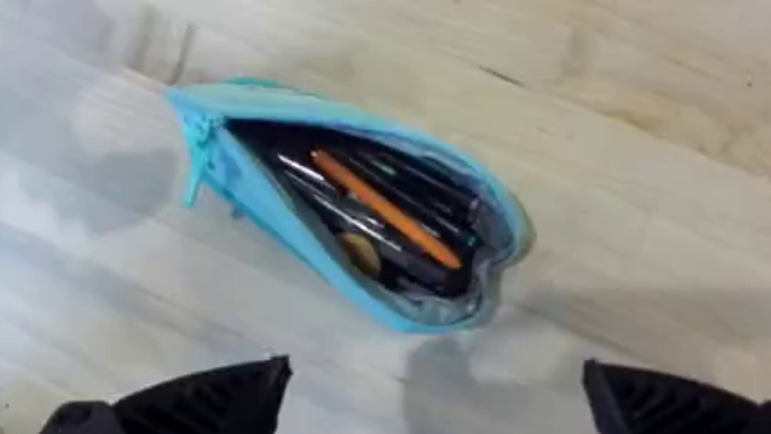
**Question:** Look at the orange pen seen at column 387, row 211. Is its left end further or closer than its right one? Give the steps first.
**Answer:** Ends: left column 312, row 152; right column 460, row 267
Axis, right to left (right, down, forward): (-0.77, -0.60, 0.22)
Result: Further.

